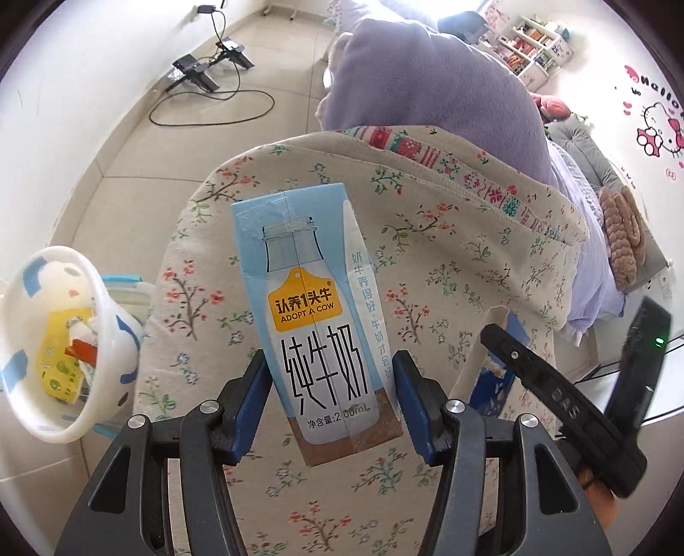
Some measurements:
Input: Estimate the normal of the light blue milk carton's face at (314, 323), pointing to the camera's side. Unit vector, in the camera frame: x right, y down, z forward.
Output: (0.14, -0.14, -0.98)
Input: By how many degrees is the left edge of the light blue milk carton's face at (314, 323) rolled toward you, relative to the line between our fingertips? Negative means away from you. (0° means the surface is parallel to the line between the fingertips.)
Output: 6
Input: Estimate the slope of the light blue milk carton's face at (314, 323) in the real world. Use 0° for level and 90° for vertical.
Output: 21°
